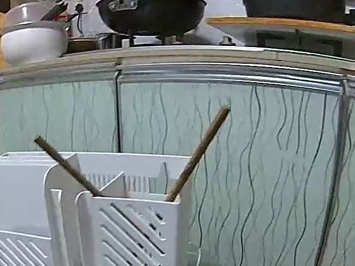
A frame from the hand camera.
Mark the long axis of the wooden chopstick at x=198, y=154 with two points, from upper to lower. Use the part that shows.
x=227, y=106 and x=168, y=202

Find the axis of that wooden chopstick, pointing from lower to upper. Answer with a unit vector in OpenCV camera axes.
(0.45, -0.81, -0.38)

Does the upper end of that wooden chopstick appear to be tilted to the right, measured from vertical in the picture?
yep

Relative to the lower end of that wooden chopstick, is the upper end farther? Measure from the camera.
nope

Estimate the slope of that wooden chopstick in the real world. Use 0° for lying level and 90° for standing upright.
61 degrees

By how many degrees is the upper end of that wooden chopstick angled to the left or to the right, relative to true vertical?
27 degrees to the right

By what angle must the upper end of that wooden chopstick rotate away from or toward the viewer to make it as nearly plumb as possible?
turn it 13 degrees away from the viewer

